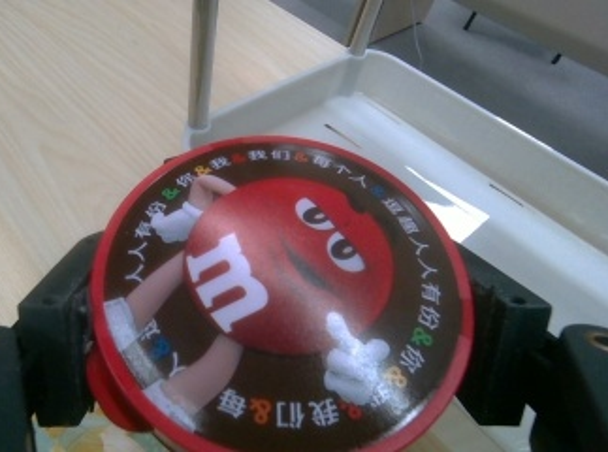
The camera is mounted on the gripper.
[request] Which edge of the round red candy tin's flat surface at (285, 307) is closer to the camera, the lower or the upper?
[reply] lower
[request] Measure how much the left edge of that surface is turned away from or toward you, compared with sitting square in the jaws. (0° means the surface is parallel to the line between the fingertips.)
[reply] 1° toward
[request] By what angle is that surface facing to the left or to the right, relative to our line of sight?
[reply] 10° right
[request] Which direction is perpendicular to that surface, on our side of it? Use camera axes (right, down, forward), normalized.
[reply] [0.19, -0.54, -0.82]
